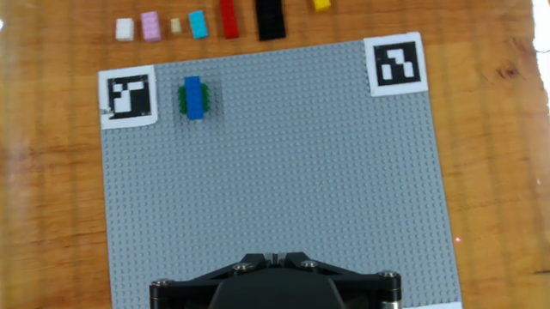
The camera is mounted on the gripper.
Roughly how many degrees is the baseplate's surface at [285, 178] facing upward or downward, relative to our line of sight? 4° up
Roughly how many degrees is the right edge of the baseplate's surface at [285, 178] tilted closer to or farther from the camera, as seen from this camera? 1° closer
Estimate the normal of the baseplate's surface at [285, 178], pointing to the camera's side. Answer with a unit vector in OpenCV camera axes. x=-0.04, y=-0.13, z=-0.99
